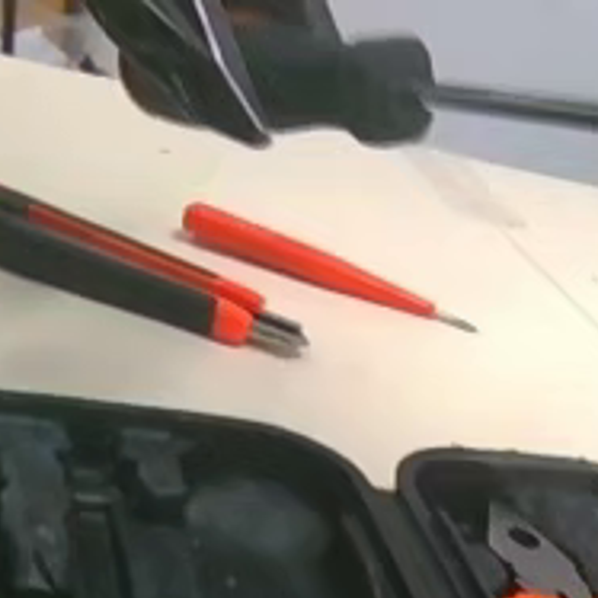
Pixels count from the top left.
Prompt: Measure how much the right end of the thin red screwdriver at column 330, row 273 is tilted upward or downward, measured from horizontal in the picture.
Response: Downward by 21 degrees.

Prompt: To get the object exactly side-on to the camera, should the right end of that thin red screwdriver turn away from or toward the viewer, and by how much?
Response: Turn it toward the viewer by 1 degree.

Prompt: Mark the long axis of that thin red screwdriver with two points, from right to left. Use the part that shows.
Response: column 472, row 326 and column 182, row 218

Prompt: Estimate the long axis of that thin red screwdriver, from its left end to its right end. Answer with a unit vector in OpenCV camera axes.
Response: x=0.95, y=0.31, z=-0.01

